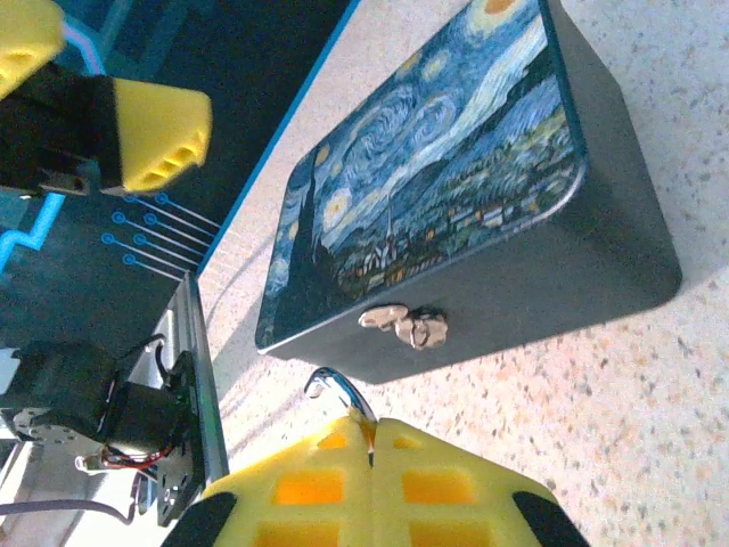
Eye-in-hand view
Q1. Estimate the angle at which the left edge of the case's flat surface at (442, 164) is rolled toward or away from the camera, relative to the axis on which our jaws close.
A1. Away from the camera by 48°

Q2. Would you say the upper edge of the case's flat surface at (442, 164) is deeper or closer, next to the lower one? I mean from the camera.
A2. Deeper

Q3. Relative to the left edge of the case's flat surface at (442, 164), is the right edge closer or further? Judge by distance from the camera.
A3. Closer

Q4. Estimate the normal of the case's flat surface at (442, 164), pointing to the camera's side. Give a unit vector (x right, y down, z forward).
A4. [-0.76, -0.38, -0.53]

